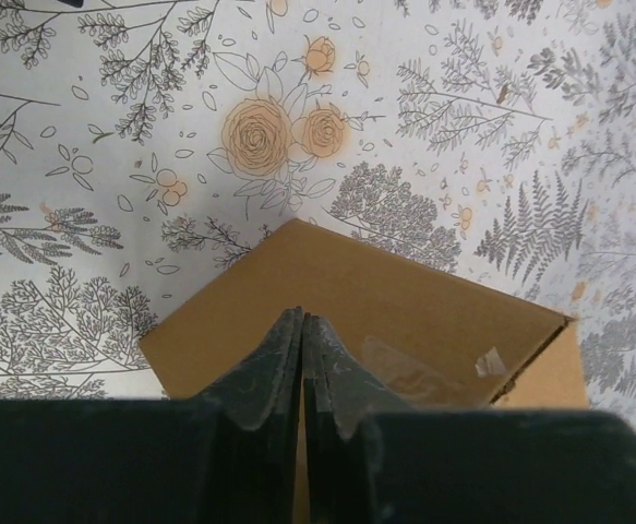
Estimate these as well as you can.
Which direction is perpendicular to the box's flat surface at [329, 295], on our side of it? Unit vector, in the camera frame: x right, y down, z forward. x=-0.43, y=-0.74, z=-0.52
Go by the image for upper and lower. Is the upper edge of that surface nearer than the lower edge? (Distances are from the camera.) no
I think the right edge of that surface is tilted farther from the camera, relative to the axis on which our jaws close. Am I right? no
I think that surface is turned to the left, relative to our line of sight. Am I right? yes
